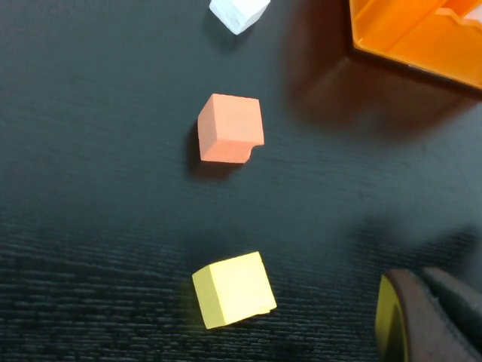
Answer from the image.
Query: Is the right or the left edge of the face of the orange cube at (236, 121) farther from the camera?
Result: Right.
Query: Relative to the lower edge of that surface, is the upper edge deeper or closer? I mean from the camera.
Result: Deeper.
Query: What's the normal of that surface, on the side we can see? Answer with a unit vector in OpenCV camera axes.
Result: [0.38, -0.37, -0.85]
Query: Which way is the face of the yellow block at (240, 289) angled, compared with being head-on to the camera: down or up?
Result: Up.
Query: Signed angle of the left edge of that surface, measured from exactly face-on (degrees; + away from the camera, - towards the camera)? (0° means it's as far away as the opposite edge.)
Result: -25
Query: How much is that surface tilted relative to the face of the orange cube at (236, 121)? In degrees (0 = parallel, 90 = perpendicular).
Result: 2 degrees.
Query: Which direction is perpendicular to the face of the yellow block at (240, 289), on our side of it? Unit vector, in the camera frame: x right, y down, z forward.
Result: [0.41, -0.39, -0.82]
